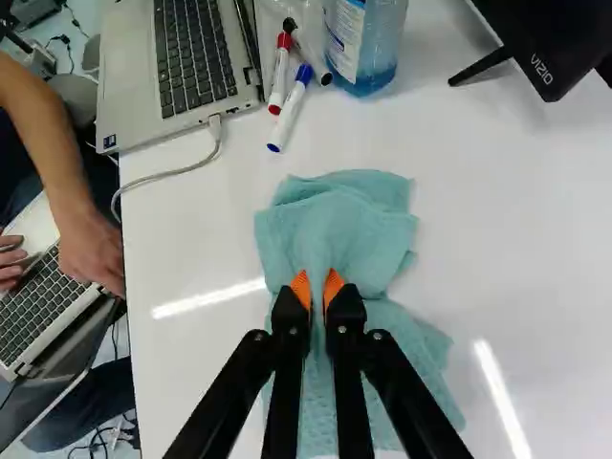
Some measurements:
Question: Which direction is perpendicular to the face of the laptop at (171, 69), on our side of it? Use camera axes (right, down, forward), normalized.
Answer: x=-0.14, y=-0.28, z=-0.95

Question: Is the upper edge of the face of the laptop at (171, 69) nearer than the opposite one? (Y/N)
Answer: N

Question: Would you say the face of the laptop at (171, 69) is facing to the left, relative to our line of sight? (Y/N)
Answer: Y

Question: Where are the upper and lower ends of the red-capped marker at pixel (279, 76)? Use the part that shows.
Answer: (285, 32) and (275, 114)

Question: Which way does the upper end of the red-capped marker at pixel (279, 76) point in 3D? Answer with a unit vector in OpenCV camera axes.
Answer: x=0.06, y=-0.96, z=0.29

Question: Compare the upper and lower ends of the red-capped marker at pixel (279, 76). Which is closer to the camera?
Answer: the lower end

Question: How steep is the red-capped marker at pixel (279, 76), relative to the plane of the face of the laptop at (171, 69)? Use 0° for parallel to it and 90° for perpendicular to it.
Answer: 1 degree

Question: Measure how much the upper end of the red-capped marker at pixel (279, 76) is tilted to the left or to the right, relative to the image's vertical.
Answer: to the right by 7 degrees

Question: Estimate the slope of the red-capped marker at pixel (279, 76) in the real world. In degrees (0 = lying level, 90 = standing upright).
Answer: 0 degrees

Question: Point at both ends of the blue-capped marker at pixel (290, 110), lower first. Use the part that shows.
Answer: (273, 151) and (309, 64)

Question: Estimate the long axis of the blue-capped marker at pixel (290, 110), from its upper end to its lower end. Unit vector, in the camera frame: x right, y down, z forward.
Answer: x=-0.33, y=0.92, z=-0.20

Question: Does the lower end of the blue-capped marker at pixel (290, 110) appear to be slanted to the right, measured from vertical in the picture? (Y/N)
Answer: N

